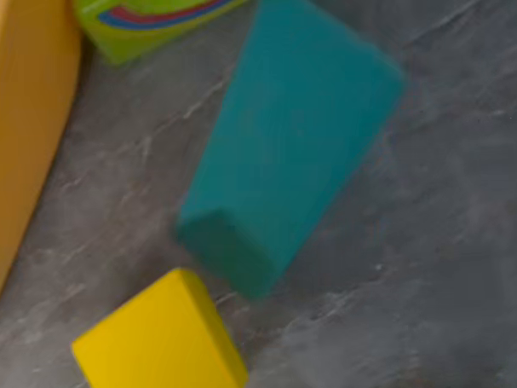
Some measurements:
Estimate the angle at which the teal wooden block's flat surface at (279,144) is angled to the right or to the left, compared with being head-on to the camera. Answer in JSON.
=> {"direction": "left", "degrees": 28}
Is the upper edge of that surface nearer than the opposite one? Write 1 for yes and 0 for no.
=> 1
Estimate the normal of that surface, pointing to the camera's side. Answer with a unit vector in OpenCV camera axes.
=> x=-0.44, y=0.46, z=-0.77
